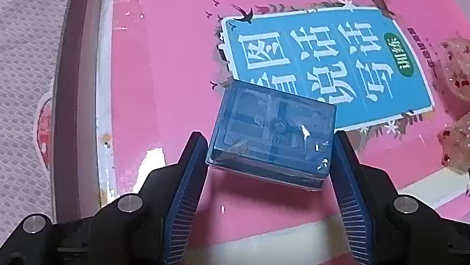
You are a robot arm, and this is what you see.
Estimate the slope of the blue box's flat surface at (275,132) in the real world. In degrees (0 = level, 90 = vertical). 4 degrees
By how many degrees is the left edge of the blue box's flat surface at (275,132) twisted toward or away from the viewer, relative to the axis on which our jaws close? toward by 6 degrees
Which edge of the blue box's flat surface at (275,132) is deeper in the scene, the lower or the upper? upper
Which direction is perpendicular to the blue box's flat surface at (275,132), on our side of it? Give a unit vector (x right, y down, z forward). [0.04, -0.37, -0.93]
